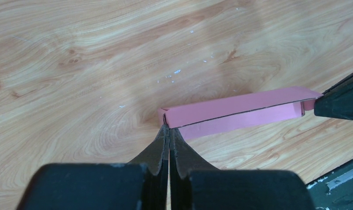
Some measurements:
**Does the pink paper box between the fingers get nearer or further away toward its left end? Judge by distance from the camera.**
Nearer

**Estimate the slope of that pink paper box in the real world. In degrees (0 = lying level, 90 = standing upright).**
1 deg

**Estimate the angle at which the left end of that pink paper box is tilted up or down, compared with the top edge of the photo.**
Down by 10 deg

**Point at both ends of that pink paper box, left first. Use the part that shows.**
(160, 125) and (323, 97)

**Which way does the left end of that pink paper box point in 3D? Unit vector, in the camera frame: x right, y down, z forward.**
(-0.98, 0.15, -0.15)

